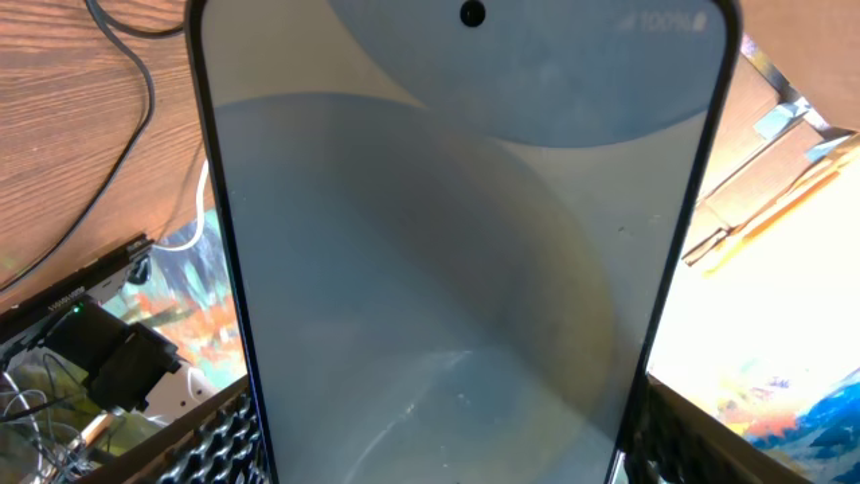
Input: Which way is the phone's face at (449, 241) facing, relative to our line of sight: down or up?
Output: Down
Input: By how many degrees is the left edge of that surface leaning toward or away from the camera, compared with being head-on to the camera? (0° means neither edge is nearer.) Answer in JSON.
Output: {"direction": "toward", "degrees": 2}
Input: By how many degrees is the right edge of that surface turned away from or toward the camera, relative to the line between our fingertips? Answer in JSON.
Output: {"direction": "none", "degrees": 0}
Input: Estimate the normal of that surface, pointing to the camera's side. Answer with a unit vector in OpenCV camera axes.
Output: x=-0.01, y=0.36, z=-0.93
